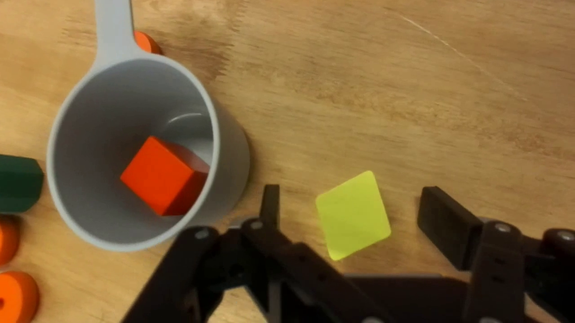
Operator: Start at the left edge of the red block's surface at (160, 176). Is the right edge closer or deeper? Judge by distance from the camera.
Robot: closer
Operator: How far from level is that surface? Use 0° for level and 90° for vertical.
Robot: 6 deg
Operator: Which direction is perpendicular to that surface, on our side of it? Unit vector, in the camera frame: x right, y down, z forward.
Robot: [-0.34, -0.11, -0.94]
